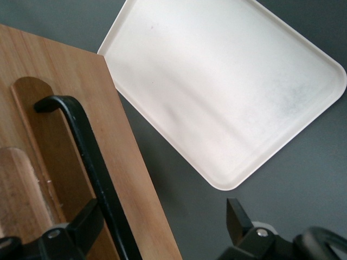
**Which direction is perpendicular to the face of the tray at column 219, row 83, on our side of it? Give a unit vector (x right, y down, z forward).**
x=-0.39, y=0.15, z=-0.91

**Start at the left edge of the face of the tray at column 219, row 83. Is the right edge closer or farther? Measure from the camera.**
Closer.

